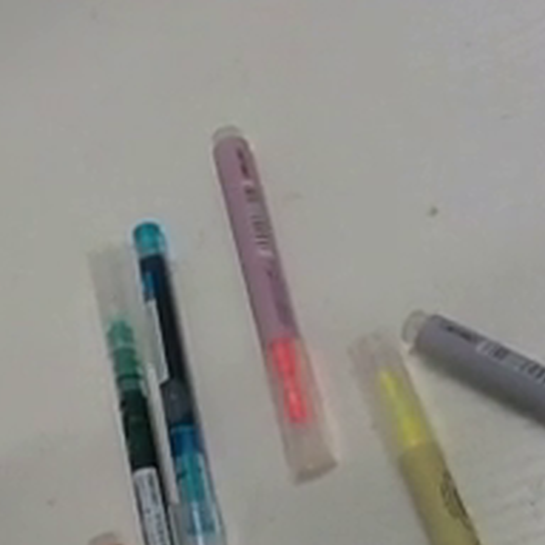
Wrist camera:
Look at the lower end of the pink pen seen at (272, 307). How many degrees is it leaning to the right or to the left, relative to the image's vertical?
right by 14 degrees
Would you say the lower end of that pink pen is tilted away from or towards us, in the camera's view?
towards
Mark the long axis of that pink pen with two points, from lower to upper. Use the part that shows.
(316, 477) and (226, 128)
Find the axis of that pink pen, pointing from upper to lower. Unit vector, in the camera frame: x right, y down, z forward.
[0.24, 0.83, -0.51]
